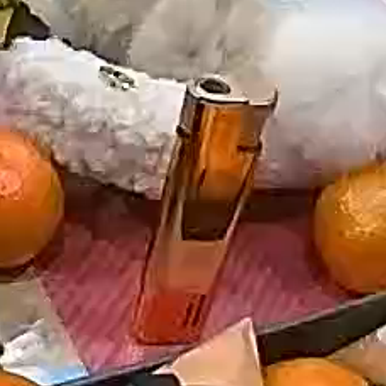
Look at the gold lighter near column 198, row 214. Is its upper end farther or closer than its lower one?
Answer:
Closer
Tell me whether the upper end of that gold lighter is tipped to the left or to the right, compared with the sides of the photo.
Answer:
Right
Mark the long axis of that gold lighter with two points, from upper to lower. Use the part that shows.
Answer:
column 230, row 81 and column 163, row 348
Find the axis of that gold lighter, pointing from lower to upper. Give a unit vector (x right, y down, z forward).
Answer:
x=0.18, y=-0.74, z=-0.65
